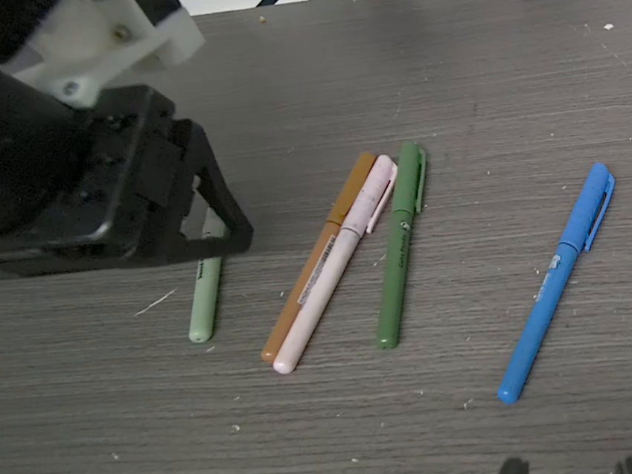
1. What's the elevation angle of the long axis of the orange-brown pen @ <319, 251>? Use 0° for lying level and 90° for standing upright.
2 degrees.
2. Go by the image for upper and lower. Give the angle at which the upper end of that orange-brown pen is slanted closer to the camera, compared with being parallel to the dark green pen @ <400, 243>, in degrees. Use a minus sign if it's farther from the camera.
9
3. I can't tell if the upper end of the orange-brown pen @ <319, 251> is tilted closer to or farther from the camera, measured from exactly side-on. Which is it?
Farther.
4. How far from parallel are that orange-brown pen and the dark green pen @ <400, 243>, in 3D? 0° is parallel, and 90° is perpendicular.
14 degrees.
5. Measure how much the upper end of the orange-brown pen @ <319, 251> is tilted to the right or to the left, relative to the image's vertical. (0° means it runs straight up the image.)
27 degrees right.
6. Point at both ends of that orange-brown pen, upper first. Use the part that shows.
<369, 152> and <264, 361>
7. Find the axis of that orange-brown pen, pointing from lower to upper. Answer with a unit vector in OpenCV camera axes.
(0.39, -0.82, 0.42)
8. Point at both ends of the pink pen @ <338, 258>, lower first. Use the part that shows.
<276, 371> and <393, 159>
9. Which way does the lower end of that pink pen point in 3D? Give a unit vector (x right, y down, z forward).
(-0.44, 0.80, -0.40)
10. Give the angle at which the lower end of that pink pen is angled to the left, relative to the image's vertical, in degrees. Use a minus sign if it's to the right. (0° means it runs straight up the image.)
29
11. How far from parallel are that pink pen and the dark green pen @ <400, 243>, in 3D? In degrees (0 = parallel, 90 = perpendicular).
17 degrees.
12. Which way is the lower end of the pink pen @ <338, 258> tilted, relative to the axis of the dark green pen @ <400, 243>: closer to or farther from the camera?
Farther.
